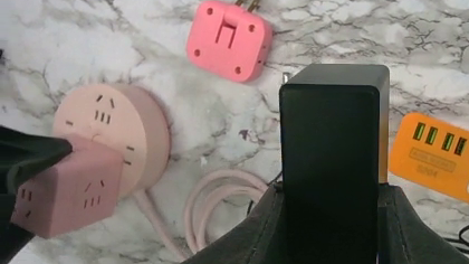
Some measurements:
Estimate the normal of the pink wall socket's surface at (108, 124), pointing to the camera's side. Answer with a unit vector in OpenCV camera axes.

[-0.43, 0.06, -0.90]

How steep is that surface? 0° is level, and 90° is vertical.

3 degrees

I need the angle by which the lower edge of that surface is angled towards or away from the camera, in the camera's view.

Away from the camera by 4 degrees

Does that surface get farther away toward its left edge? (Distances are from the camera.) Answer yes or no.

Yes

